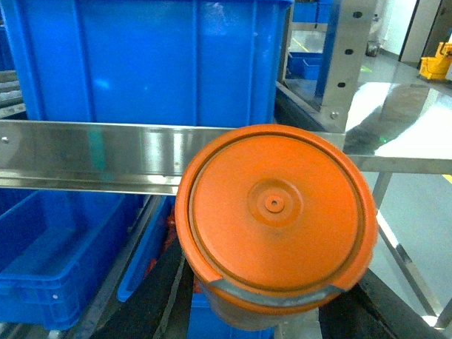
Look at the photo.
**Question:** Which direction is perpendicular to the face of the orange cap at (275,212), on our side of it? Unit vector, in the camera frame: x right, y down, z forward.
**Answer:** [0.01, -0.20, -0.98]

